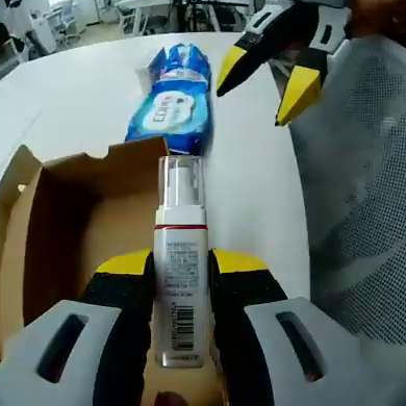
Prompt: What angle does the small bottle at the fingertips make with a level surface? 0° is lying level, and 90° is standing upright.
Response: 9°

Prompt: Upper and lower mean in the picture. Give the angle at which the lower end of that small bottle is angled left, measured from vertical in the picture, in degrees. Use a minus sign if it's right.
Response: 0

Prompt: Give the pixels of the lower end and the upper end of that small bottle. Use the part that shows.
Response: (181, 367) and (181, 156)

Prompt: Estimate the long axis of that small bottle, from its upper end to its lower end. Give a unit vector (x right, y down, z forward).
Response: (0.04, 0.94, -0.33)

